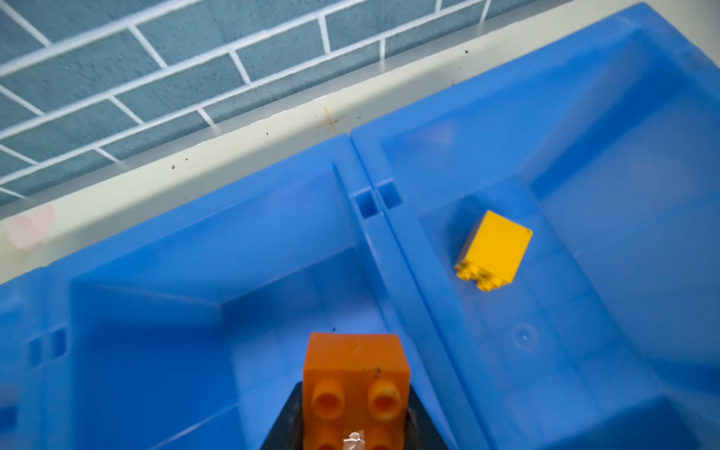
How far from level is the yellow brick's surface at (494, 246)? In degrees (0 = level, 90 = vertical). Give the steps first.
Normal (right, down, forward): x=-0.04, y=-0.30, z=-0.95
Up: x=-0.10, y=-0.37, z=-0.92
Result: 5 deg.
